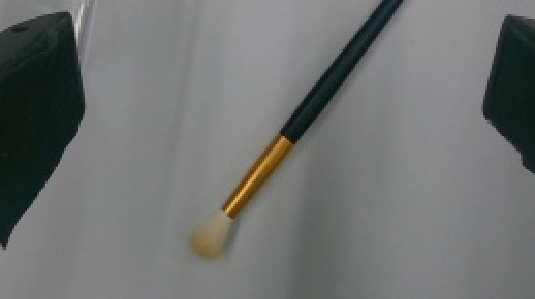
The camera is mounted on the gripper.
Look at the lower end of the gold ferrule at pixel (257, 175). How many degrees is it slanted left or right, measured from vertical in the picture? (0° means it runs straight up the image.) 39 degrees left
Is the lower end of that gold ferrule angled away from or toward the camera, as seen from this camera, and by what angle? 8 degrees away
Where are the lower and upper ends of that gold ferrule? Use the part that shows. (226, 213) and (287, 139)
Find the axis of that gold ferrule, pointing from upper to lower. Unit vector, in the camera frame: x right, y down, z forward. x=-0.64, y=0.77, z=0.08
